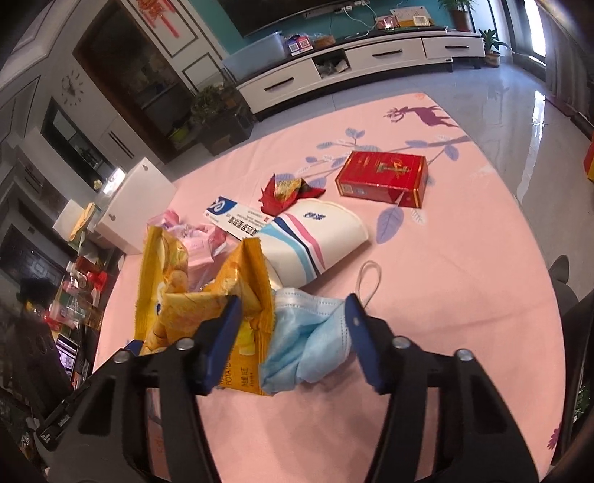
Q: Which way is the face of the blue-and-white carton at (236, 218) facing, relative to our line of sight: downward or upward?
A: Up.
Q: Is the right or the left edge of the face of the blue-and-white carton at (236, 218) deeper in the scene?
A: Left.
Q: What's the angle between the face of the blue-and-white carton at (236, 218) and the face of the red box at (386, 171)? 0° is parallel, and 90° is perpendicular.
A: 1 degree.
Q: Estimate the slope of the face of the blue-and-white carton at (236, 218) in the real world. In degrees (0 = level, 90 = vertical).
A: 1 degree.
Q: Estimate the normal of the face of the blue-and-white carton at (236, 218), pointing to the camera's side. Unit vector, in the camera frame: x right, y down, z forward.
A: [-0.43, -0.53, -0.73]
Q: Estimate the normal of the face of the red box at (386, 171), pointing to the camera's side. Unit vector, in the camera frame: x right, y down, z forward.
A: [-0.41, -0.53, -0.74]
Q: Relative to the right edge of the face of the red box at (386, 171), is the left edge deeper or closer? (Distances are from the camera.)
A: Deeper.
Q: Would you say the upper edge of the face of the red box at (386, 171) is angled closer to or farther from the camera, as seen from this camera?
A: Farther.
